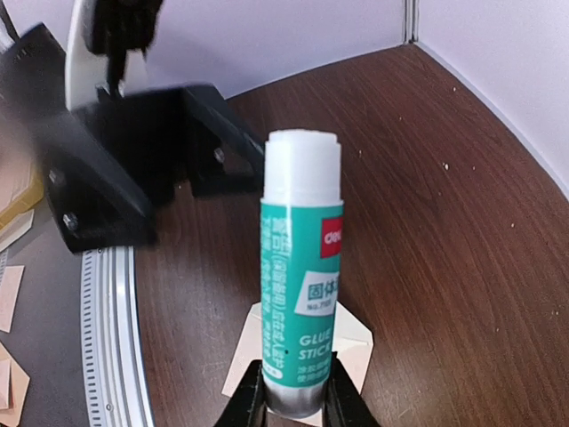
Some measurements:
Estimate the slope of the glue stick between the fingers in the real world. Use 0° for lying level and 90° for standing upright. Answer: 38°.
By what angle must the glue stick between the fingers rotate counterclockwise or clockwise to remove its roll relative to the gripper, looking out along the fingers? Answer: Turn it 3° counterclockwise.
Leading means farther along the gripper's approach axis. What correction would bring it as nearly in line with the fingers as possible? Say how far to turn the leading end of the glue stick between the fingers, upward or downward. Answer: Turn it 74° downward.
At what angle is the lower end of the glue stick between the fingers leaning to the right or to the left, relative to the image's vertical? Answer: 3° to the left.
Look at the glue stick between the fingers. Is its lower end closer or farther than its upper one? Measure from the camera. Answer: Farther.
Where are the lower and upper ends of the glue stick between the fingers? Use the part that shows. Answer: <292, 418> and <306, 130>
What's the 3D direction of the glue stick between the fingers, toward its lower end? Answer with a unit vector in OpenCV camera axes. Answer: (-0.03, 0.99, 0.14)
